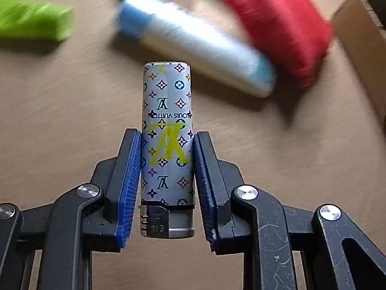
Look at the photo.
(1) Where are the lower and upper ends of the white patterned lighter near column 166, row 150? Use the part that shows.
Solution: column 168, row 238 and column 165, row 61
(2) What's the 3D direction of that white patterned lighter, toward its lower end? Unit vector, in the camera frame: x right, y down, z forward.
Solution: [0.04, 0.99, -0.15]
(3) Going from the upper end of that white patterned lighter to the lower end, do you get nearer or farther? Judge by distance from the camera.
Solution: Nearer
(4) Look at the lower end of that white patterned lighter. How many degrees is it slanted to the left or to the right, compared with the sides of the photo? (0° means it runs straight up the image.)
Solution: To the right by 1 degree
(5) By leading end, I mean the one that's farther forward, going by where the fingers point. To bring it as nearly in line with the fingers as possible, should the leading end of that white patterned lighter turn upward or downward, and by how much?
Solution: Turn it downward by 50 degrees
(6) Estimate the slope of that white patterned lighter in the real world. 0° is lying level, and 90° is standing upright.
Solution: 8 degrees
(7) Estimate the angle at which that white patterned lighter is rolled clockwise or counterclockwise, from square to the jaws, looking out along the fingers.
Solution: Counterclockwise by 1 degree
